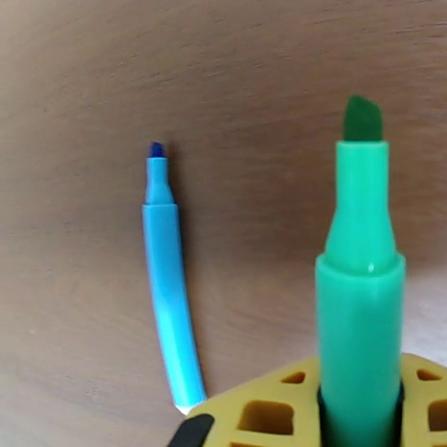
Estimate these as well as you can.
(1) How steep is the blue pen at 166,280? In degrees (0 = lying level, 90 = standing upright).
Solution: 1 degree
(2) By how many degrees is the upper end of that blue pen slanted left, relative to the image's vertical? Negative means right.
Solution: 8
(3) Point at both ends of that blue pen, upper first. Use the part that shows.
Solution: 156,143 and 193,413
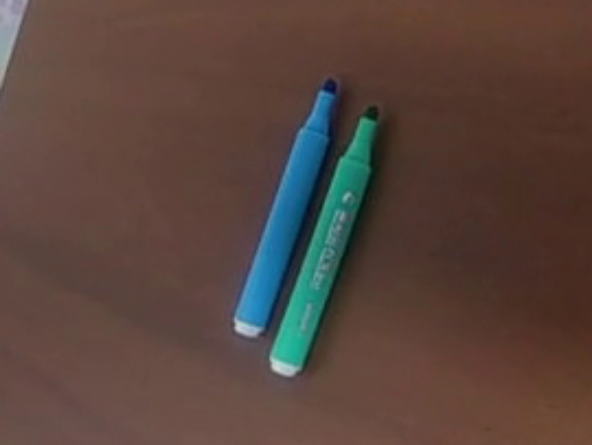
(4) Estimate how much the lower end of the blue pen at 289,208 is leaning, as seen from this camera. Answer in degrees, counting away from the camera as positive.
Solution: -1
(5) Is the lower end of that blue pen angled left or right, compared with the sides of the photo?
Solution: left
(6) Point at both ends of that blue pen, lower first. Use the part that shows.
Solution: 244,335 and 333,80
